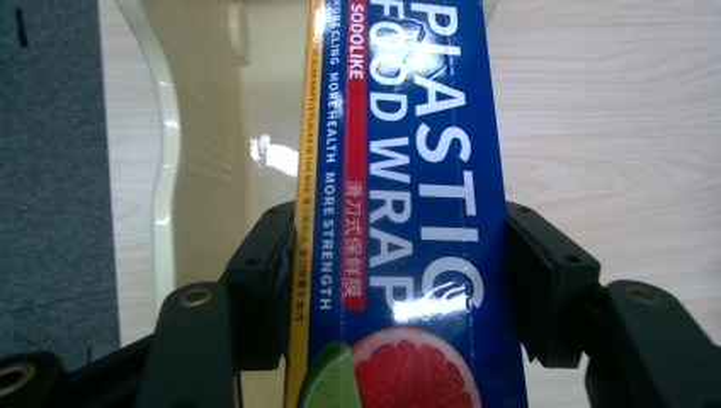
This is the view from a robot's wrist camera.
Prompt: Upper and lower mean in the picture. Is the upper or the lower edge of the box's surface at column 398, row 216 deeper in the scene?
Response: the upper edge

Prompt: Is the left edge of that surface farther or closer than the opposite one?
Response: closer

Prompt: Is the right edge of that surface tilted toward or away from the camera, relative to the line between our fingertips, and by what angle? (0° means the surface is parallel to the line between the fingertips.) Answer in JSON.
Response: {"direction": "away", "degrees": 5}

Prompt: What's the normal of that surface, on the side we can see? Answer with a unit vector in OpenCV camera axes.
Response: (0.08, -0.32, -0.94)

